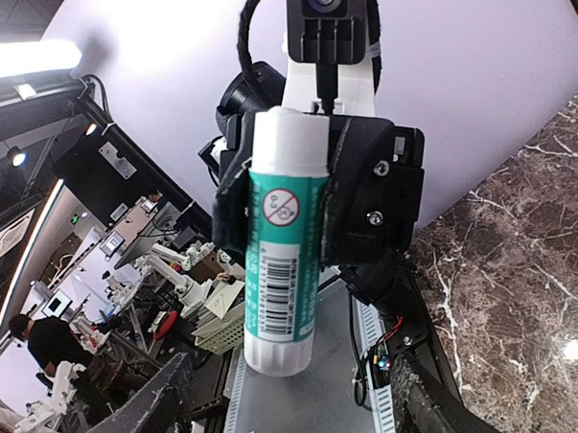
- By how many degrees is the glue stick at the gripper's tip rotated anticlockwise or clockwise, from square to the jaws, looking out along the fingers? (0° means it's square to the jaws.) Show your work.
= Ends: upper [290, 108]; lower [275, 376]
Axis, lower to upper (right, down, forward): (0.06, -0.97, -0.24)
Fingers: (0.01, -0.47, 0.89)
Result: clockwise by 4 degrees
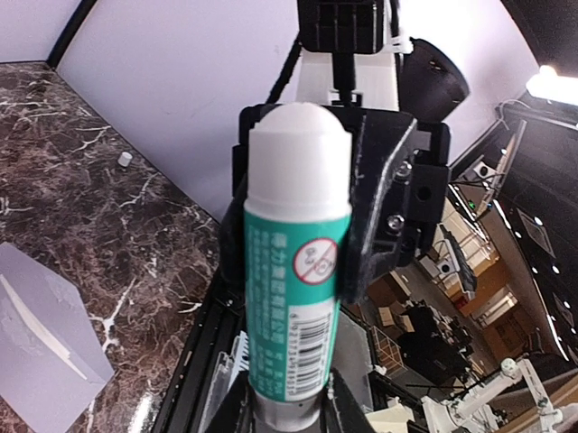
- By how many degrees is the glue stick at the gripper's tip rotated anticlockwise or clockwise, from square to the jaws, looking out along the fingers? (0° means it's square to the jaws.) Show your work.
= Ends: upper [301, 103]; lower [288, 431]
Axis, lower to upper (right, down, forward): (0.02, -0.95, -0.30)
Fingers: (-0.02, -0.40, 0.92)
Result: clockwise by 2 degrees
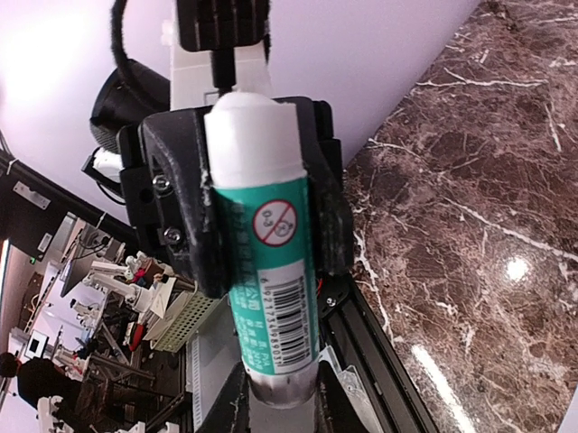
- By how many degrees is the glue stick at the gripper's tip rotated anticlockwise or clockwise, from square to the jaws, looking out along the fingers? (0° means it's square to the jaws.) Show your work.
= Ends: upper [244, 91]; lower [292, 407]
Axis, lower to upper (right, down, forward): (-0.11, -0.95, -0.29)
Fingers: (-0.02, -0.43, 0.90)
Result: anticlockwise by 7 degrees
